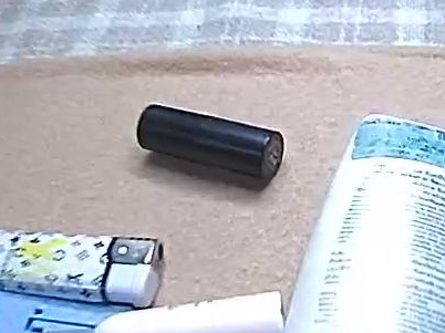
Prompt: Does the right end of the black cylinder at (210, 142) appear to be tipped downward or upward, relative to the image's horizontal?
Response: Downward

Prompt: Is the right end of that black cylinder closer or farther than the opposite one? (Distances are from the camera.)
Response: Closer

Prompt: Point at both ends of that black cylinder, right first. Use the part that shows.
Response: (281, 160) and (138, 123)

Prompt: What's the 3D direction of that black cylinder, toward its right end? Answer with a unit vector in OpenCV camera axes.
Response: [0.86, 0.24, -0.45]

